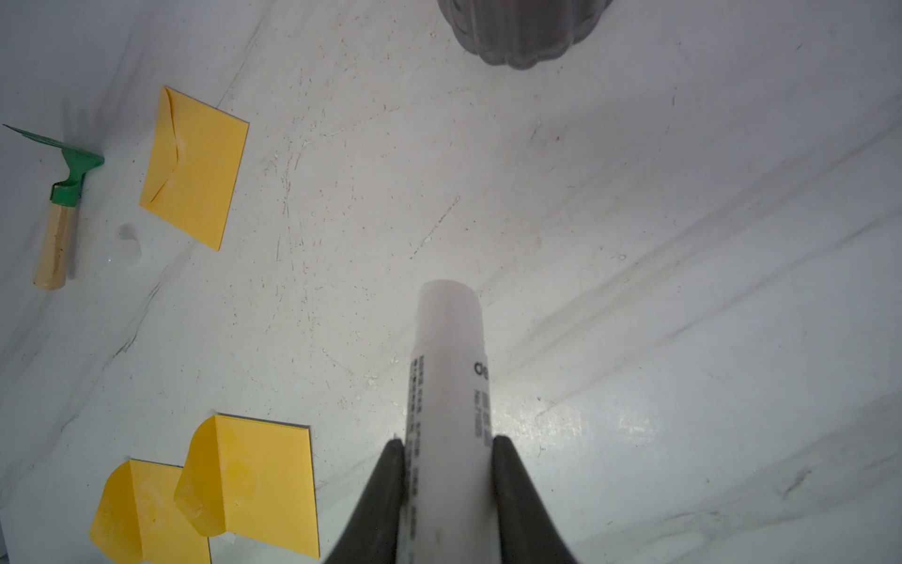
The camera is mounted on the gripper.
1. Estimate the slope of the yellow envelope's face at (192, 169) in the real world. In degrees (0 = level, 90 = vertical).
0°
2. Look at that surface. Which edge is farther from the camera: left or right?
the left edge
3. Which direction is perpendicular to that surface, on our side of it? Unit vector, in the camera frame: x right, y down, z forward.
[-0.29, 0.09, -0.95]
